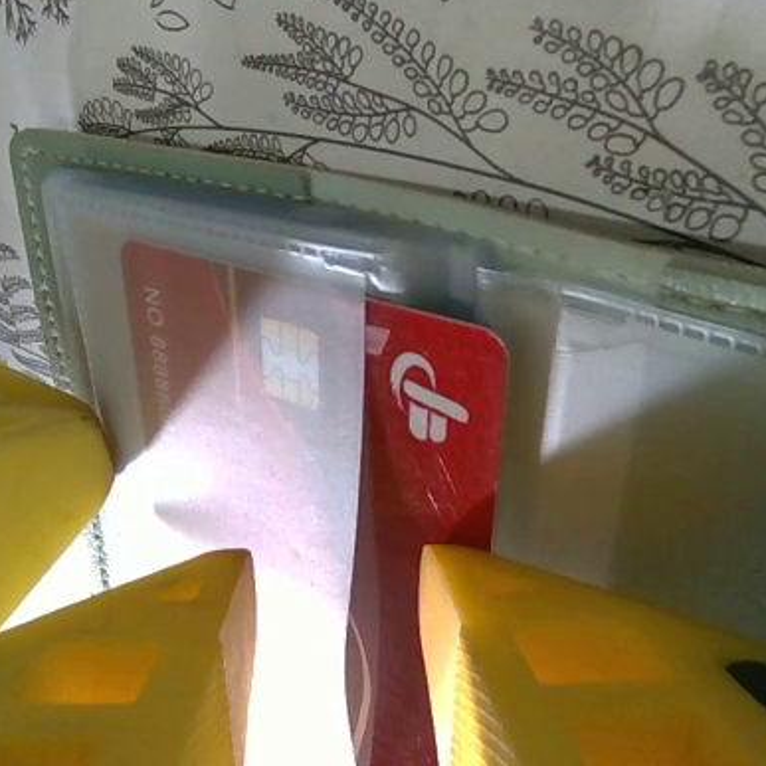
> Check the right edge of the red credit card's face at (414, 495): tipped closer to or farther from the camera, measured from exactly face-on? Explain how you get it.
Normal (right, down, forward): [-0.58, 0.40, -0.71]
Result: closer
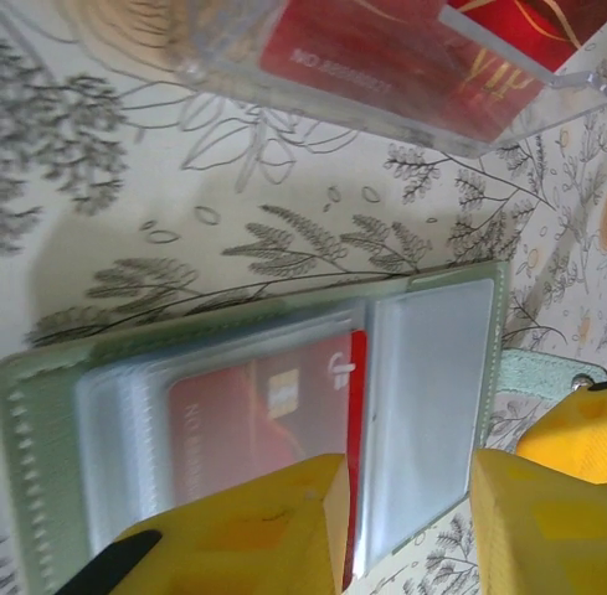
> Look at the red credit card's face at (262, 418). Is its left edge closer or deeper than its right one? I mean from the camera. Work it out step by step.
Normal (right, down, forward): [0.62, 0.21, -0.75]
Result: closer
